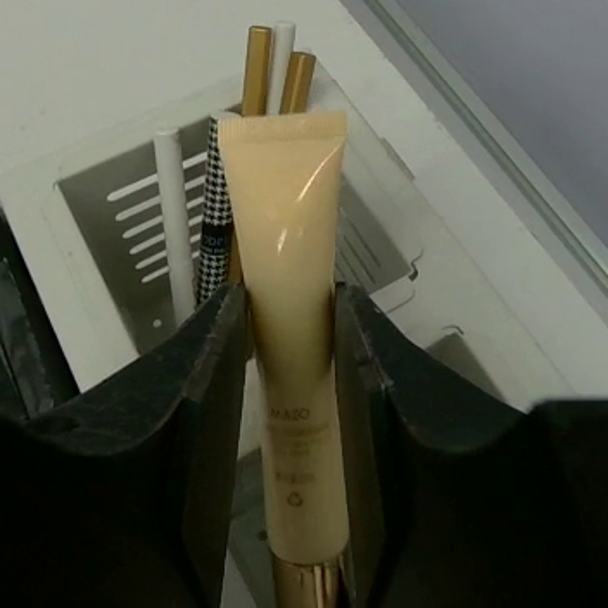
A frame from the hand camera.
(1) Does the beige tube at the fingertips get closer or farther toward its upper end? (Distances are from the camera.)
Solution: Closer.
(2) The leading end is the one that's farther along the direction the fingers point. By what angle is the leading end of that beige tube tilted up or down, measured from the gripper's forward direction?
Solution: 57 degrees up.
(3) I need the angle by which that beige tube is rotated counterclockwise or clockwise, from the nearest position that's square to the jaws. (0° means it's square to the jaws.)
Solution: 4 degrees counterclockwise.
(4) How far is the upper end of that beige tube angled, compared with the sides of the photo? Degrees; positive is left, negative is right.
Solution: 4
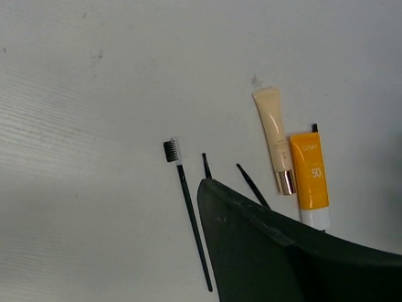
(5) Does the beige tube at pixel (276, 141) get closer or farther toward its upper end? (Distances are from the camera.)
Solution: Closer.
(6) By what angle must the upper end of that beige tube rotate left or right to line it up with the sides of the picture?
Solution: Turn it 13 degrees right.
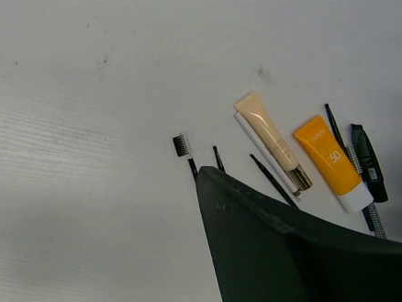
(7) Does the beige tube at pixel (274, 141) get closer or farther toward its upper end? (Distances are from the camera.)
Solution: Closer.
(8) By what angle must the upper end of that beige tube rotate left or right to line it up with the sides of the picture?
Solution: Turn it 35 degrees right.
